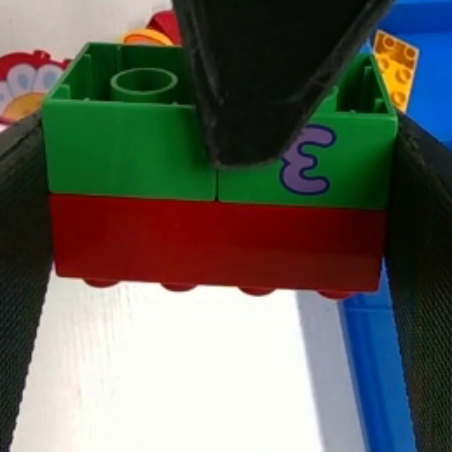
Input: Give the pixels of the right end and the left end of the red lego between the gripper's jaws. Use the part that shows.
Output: (384, 256) and (46, 234)
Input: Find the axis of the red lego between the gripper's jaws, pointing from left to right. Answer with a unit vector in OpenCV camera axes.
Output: [1.00, 0.07, -0.03]
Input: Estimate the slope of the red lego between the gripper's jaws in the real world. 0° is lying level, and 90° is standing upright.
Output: 19 degrees.
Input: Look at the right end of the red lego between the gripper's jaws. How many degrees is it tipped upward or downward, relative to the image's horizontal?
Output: 4 degrees downward.
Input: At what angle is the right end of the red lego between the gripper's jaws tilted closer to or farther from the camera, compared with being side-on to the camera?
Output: 3 degrees closer to the camera.
